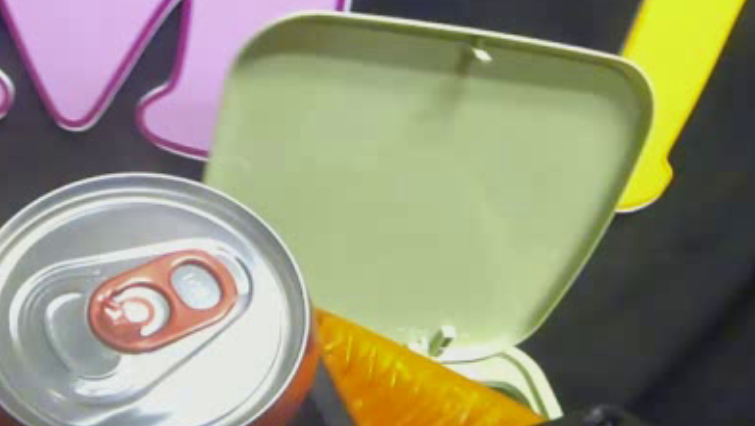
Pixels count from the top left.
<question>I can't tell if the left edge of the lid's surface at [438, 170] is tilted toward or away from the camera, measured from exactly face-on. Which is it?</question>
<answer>toward the camera</answer>
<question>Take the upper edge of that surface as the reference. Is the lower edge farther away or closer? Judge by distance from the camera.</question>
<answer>farther away</answer>
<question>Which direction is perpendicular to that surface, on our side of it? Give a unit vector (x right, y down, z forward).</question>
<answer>x=0.15, y=0.54, z=-0.83</answer>
